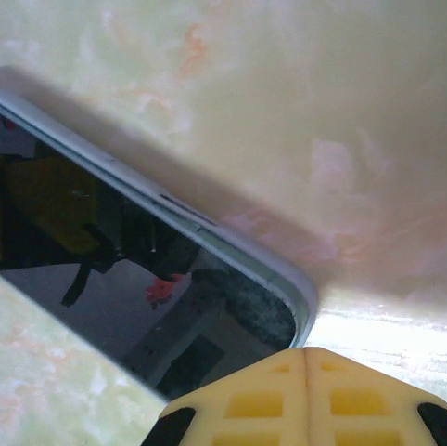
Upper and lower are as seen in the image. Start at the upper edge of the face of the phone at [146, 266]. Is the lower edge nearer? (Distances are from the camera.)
no
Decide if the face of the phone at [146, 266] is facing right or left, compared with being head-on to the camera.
left
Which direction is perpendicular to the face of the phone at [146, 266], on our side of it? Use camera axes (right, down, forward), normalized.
(-0.47, 0.21, -0.86)
